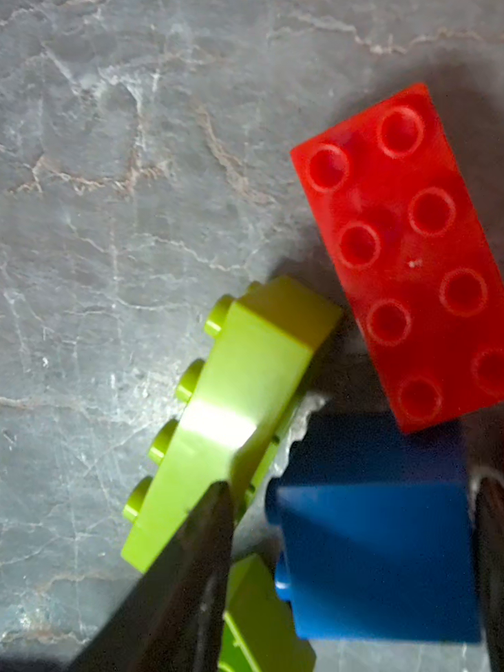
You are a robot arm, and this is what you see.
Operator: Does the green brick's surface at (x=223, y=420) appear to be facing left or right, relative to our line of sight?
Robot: Left
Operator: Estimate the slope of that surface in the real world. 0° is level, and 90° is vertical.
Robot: 2 degrees
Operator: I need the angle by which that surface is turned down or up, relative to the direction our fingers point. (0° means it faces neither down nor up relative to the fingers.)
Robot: 19 degrees up
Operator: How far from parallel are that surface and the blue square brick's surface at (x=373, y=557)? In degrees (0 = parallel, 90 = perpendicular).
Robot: 2 degrees
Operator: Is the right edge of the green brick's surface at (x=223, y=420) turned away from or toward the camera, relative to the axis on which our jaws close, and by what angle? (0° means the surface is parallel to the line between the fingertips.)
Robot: 11 degrees toward
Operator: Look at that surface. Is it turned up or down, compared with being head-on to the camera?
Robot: Down
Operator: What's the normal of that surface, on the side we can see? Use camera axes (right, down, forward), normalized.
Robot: (-0.36, 0.29, -0.89)
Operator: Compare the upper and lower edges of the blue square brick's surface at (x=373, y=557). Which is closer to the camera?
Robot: Upper
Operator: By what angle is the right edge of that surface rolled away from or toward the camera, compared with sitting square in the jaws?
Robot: 9 degrees toward
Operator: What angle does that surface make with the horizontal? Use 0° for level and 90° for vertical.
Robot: 3 degrees
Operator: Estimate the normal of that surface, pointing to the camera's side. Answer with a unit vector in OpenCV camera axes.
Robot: (-0.34, 0.26, -0.90)
